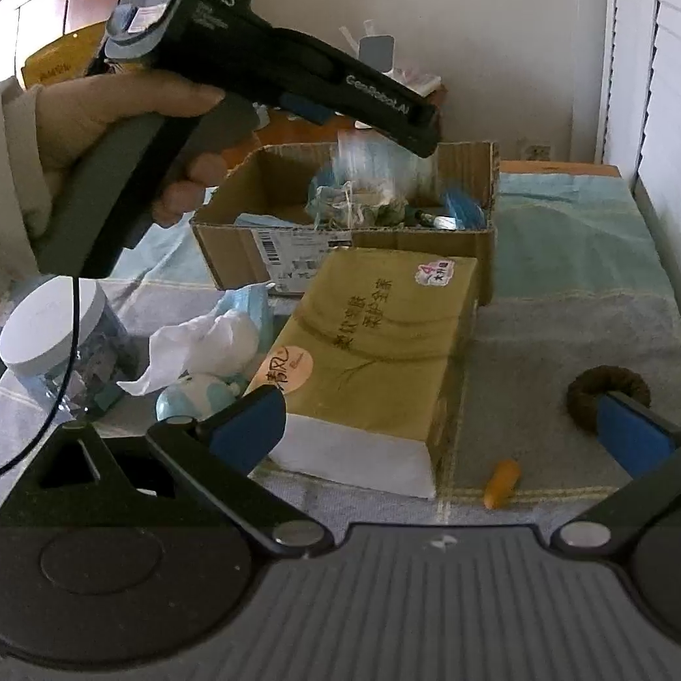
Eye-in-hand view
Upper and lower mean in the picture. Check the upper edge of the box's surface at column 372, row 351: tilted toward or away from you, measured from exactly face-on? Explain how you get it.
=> Normal (right, down, forward): [-0.18, -0.68, -0.71]
Result: Away from me
